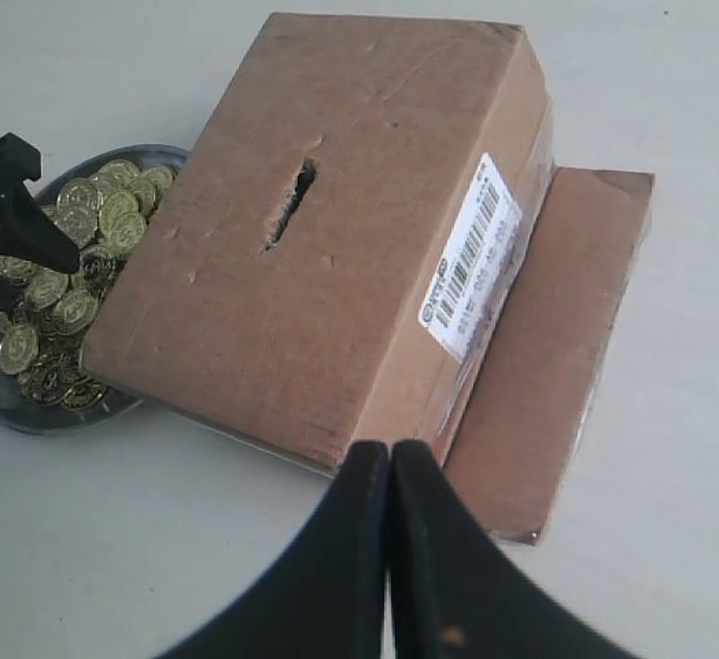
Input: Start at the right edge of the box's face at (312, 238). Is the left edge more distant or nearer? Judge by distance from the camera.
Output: more distant
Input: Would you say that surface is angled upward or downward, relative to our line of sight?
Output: up
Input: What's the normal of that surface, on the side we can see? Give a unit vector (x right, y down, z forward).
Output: x=-0.35, y=-0.39, z=-0.85
